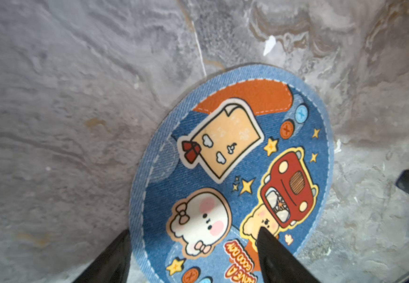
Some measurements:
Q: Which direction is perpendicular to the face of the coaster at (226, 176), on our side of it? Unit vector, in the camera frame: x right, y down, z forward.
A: x=0.39, y=0.19, z=-0.90
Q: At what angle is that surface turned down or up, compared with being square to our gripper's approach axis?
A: Up by 14 degrees
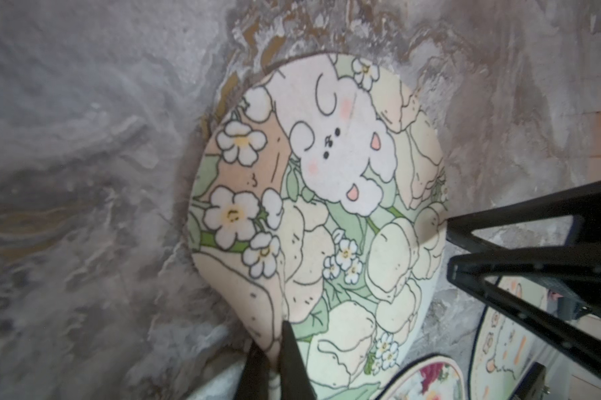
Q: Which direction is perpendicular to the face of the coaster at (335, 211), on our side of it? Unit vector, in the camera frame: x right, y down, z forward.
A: x=0.55, y=0.12, z=-0.83
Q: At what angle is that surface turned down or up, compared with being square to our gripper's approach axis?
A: Up by 18 degrees
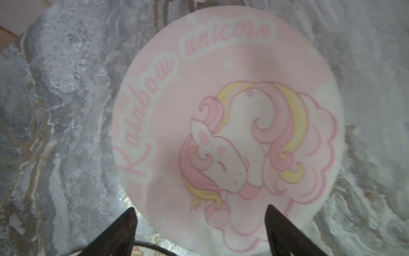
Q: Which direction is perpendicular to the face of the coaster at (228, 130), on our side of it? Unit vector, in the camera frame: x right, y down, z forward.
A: x=0.04, y=-0.05, z=-1.00
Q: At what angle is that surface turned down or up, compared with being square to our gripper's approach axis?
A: Up by 29 degrees
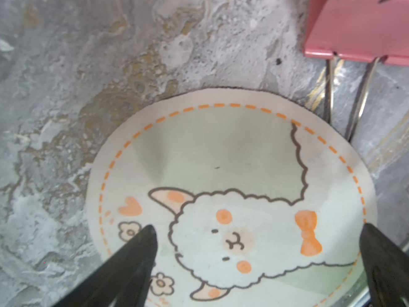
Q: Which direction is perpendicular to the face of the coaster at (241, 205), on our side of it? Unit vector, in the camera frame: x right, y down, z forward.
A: x=-0.25, y=0.48, z=-0.84
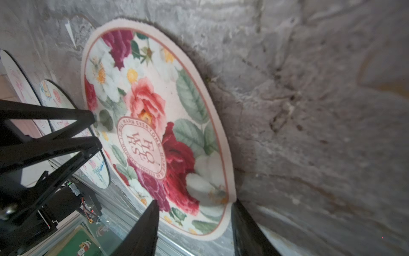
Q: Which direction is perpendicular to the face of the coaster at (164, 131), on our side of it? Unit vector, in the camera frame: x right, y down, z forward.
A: x=-0.47, y=0.41, z=-0.79
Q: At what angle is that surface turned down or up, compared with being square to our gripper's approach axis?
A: Down by 1 degree
